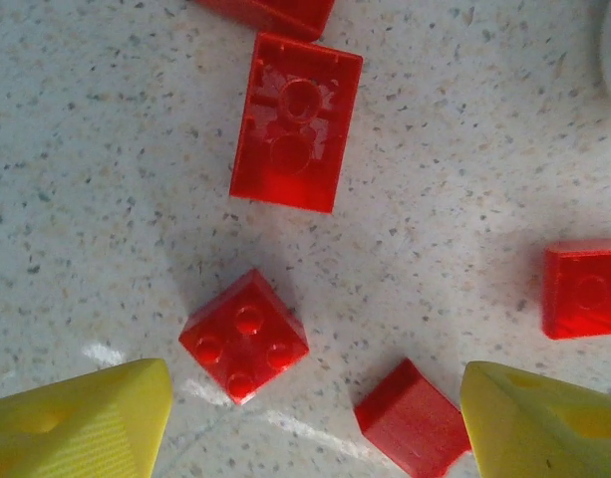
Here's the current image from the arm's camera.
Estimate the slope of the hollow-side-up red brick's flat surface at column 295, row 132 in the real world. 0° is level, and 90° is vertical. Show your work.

Normal (right, down, forward): x=0.08, y=0.15, z=-0.99
Up: x=0.10, y=0.16, z=-0.98
Result: 2°.

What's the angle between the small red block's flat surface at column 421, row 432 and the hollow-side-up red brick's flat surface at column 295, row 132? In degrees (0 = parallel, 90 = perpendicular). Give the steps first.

Normal (right, down, forward): x=0.10, y=0.16, z=-0.98
Other normal: x=0.08, y=0.15, z=-0.99
Result: 1°.

